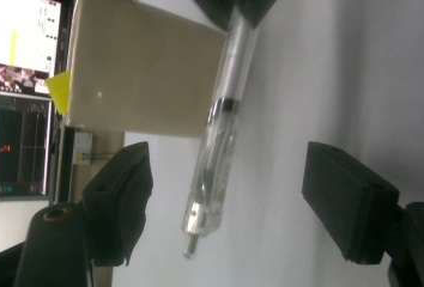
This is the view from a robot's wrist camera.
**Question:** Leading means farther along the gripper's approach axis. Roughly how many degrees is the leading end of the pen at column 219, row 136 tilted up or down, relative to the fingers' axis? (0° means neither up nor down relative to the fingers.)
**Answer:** 73° up

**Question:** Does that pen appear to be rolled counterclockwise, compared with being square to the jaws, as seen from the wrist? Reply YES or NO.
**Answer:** NO

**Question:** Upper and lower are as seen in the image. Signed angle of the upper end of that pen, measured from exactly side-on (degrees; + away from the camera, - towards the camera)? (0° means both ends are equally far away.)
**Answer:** 3

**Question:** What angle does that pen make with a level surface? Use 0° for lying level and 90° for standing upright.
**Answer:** 7°

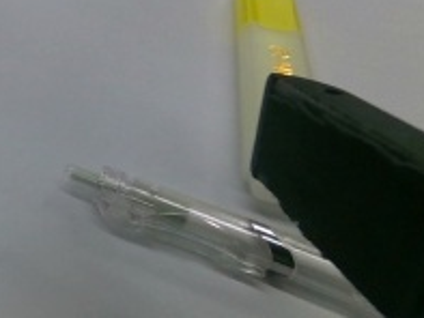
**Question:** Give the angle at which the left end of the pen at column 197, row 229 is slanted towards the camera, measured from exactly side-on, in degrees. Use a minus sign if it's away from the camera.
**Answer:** 2

